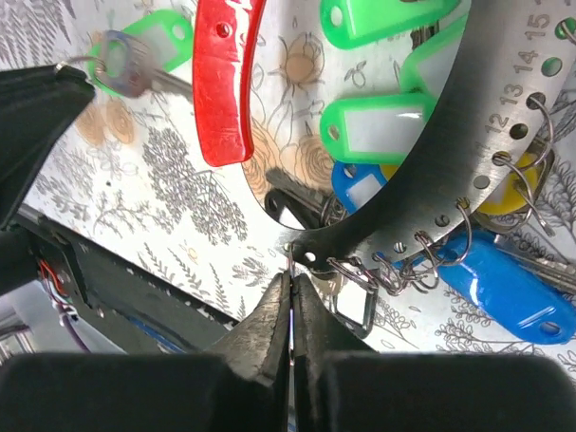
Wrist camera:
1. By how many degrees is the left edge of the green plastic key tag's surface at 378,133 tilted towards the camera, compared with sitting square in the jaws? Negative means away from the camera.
-37
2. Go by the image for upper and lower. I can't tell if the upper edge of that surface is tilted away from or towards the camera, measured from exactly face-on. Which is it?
towards the camera
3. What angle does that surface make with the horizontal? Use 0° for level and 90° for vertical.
3°
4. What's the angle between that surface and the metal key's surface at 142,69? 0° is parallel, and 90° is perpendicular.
4°
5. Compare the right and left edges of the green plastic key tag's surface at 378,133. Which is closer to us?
the right edge
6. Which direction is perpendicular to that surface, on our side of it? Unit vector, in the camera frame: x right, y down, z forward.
x=-0.61, y=0.34, z=-0.71
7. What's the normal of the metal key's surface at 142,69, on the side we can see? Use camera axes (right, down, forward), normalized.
x=-0.59, y=0.41, z=-0.69
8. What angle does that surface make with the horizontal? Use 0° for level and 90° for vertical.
3°
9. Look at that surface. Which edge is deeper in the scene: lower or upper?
the lower edge
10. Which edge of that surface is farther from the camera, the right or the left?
the left edge
